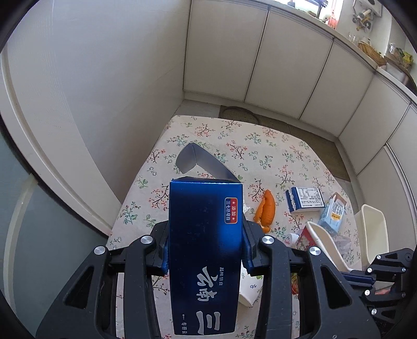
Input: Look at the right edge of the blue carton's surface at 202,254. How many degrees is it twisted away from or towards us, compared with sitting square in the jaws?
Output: 5 degrees away from us.
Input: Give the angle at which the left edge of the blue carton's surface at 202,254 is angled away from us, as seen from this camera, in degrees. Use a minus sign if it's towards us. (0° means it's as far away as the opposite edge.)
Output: -4
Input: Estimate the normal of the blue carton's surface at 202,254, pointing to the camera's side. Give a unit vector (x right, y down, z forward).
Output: x=0.09, y=-0.16, z=-0.98
